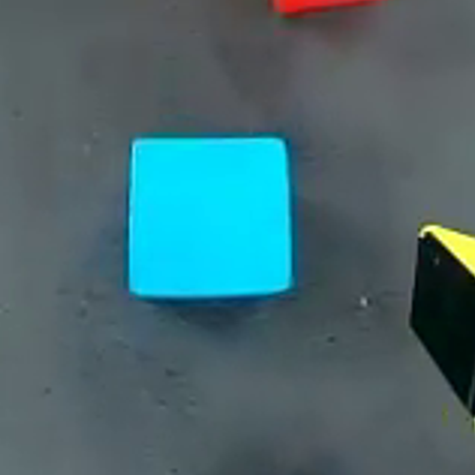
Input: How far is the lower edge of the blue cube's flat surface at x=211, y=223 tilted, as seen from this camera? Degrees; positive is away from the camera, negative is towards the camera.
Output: -5
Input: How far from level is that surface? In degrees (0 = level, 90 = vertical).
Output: 4°
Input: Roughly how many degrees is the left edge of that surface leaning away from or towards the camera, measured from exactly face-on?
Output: 1° towards
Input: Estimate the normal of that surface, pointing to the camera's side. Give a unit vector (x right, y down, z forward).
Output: (0.06, -0.07, -1.00)
